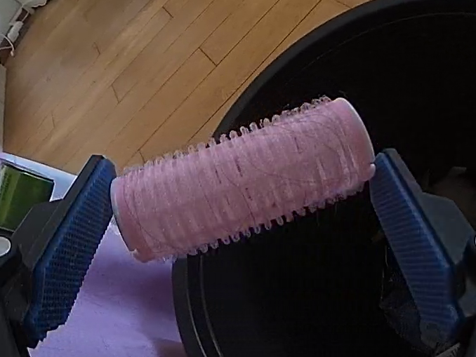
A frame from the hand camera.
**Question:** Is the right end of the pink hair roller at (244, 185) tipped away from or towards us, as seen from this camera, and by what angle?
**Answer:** away from us by 1 degree

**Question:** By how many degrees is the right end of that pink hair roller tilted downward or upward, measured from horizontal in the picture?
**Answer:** upward by 21 degrees

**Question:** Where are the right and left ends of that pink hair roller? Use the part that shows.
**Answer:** (367, 132) and (119, 229)

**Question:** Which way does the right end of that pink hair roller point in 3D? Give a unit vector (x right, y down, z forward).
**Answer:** (0.93, -0.37, 0.01)

